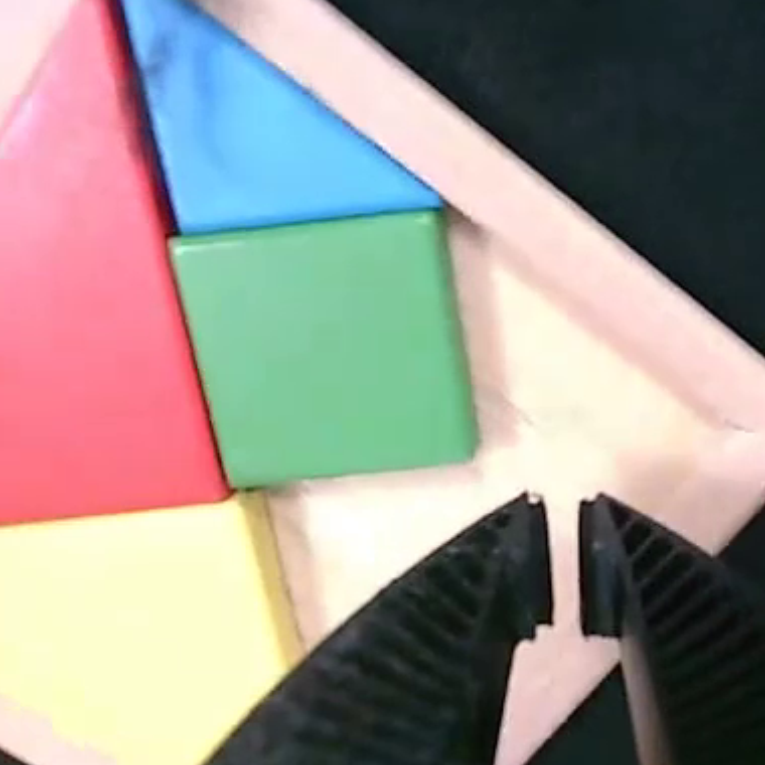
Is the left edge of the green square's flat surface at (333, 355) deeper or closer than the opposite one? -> deeper
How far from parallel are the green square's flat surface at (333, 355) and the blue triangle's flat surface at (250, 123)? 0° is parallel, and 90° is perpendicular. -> 2°
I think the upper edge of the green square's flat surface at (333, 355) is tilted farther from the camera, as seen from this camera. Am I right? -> no
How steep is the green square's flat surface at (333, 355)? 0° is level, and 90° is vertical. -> 2°
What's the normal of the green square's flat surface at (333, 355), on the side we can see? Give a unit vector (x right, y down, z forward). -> x=-0.23, y=0.27, z=-0.94
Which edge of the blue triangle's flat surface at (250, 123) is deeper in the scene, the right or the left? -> the left edge
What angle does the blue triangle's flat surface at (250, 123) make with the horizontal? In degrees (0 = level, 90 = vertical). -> 1°
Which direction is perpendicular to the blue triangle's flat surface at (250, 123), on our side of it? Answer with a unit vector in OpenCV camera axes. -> x=-0.21, y=0.25, z=-0.95
